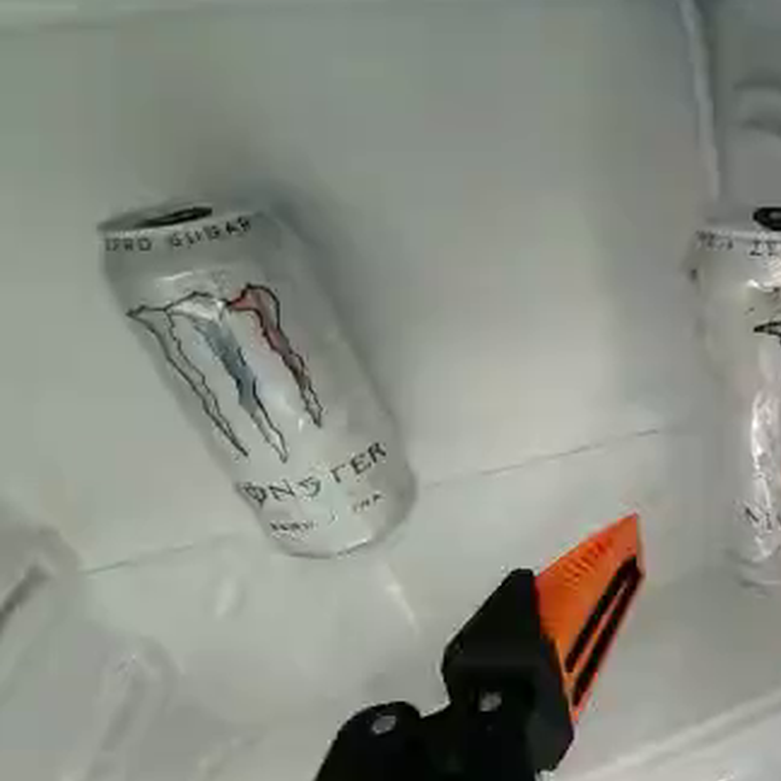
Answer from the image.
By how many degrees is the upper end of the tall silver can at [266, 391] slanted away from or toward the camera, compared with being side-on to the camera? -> Toward by 21°.
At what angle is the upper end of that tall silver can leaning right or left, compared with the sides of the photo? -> Left by 29°.
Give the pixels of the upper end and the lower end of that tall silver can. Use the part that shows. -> [164, 205] and [356, 548]
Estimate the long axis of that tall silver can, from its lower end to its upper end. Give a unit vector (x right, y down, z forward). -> (-0.31, -0.87, -0.38)
